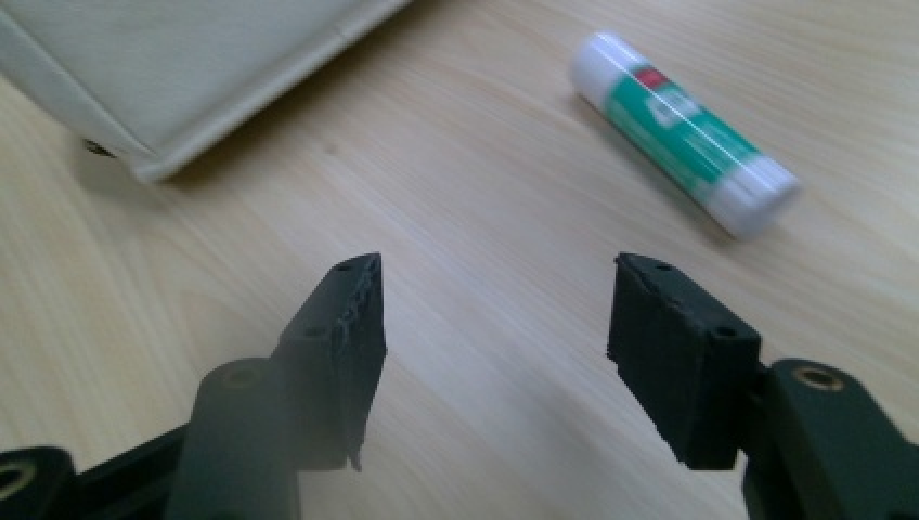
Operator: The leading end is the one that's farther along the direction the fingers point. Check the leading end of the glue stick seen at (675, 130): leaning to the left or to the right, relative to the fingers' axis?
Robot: to the left
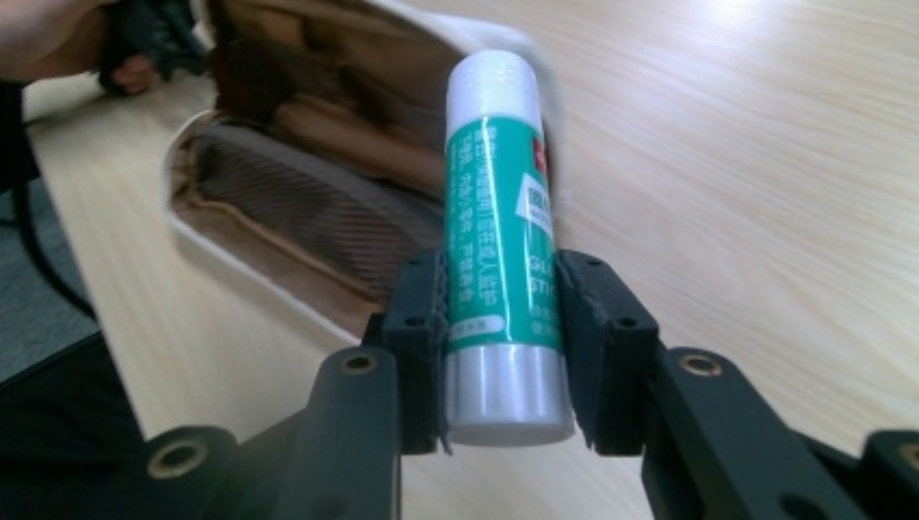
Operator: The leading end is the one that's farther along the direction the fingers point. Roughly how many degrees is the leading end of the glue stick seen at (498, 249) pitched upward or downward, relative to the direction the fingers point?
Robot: upward by 42 deg
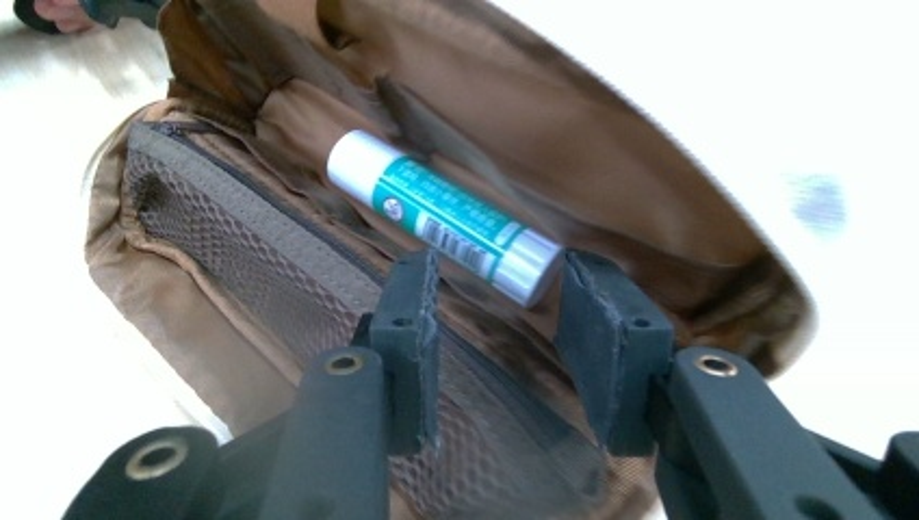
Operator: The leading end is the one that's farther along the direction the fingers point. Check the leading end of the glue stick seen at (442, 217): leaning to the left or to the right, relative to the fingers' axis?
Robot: to the left
